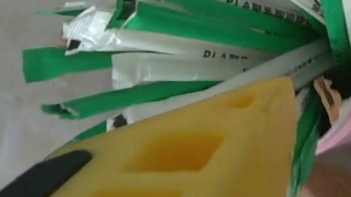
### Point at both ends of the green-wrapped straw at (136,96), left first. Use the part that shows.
(41,115) and (217,80)

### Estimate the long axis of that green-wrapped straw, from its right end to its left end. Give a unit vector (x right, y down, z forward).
(-0.94, 0.14, -0.30)

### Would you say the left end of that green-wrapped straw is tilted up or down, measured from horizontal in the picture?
Down

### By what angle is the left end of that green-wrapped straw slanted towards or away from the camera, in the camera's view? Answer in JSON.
{"direction": "towards", "degrees": 14}

